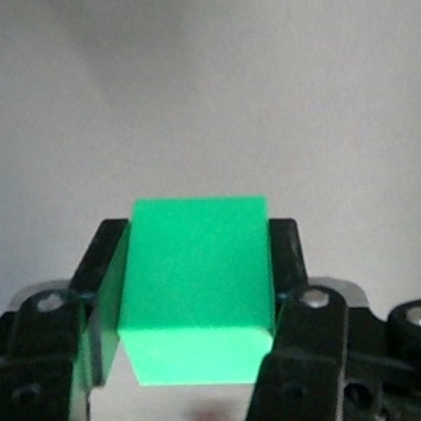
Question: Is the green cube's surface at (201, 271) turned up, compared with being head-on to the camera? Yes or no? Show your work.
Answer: Normal (right, down, forward): x=-0.07, y=-0.53, z=-0.85
Result: Yes

